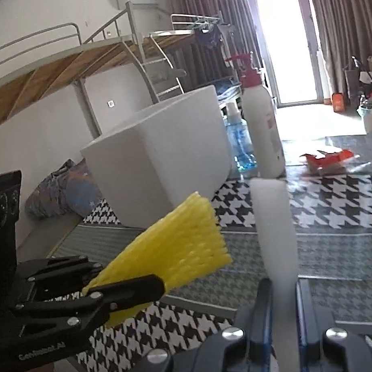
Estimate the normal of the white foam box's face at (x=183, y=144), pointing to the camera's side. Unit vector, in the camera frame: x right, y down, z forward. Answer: (0.75, -0.01, -0.66)
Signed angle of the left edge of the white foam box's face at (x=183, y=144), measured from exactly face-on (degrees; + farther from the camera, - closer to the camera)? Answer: -48
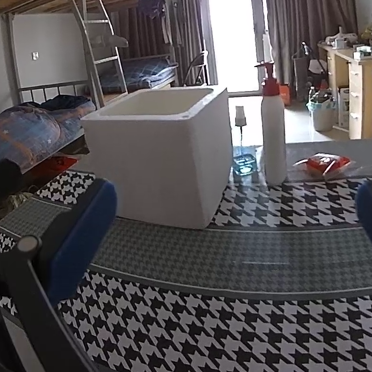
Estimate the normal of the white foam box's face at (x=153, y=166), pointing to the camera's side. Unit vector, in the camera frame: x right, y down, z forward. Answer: (-0.35, 0.52, -0.78)
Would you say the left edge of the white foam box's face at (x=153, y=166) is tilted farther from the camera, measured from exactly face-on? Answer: Yep.
